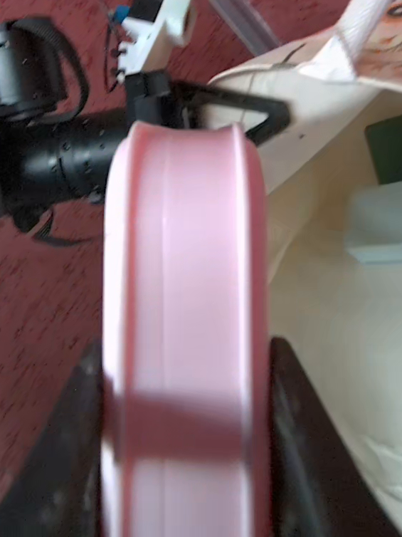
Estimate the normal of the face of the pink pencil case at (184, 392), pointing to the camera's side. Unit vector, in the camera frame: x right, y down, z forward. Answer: [0.01, 0.16, -0.99]
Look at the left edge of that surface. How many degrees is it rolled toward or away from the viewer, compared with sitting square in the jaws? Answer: 2 degrees away.
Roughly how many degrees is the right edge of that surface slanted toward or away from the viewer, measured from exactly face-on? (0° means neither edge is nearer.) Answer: 2 degrees toward.
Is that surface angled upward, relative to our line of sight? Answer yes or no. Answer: No.
